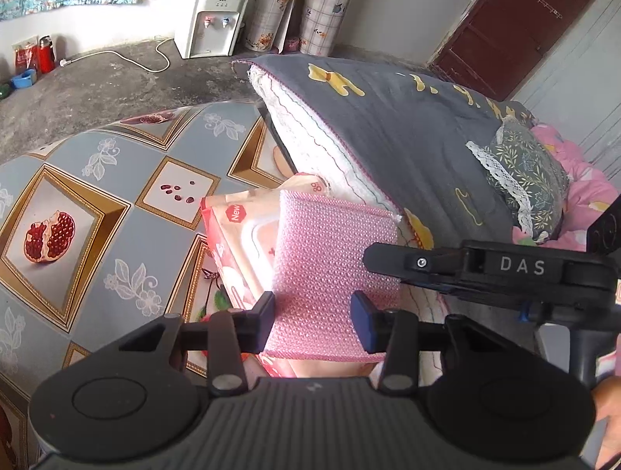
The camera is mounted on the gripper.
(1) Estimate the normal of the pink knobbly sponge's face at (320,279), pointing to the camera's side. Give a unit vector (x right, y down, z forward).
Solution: (0.19, -0.11, -0.97)
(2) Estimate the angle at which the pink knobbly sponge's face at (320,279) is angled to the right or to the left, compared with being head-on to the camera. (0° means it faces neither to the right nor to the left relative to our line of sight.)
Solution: 13 deg to the right
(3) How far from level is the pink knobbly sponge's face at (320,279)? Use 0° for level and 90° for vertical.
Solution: 24 deg
